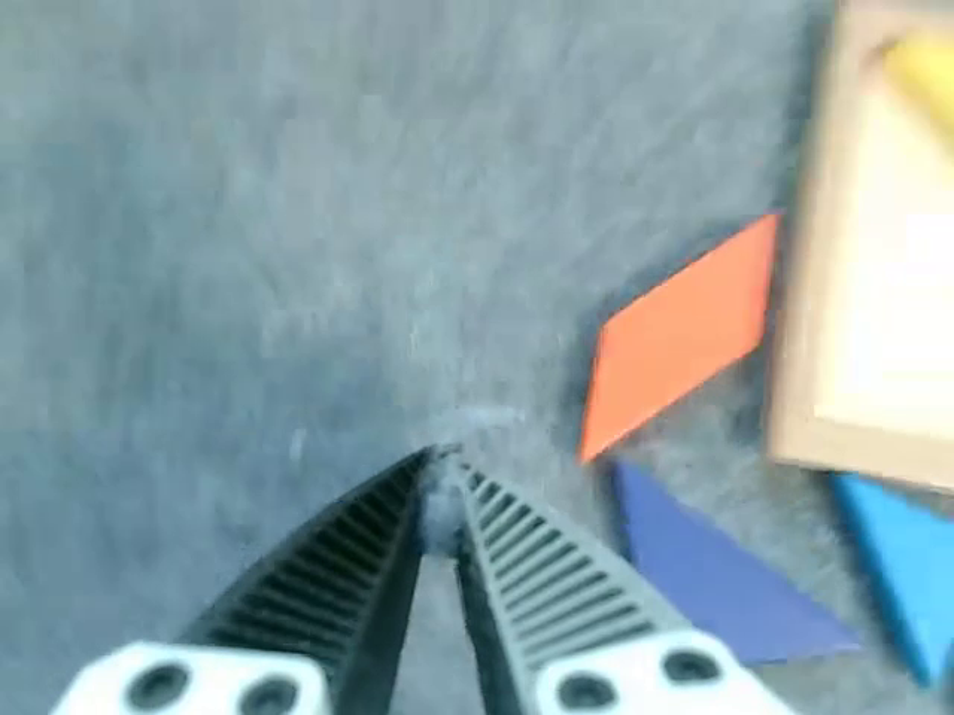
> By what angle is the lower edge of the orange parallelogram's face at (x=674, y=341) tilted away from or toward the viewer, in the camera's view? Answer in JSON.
{"direction": "toward", "degrees": 12}
